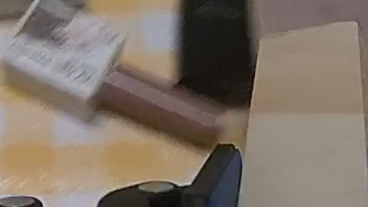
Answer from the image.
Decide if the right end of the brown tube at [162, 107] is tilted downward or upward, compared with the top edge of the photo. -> downward
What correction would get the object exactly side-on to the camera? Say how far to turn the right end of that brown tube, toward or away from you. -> 0 degrees
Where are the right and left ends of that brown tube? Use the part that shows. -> [222, 132] and [103, 81]
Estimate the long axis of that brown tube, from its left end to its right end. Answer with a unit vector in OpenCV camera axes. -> (0.92, 0.38, 0.03)
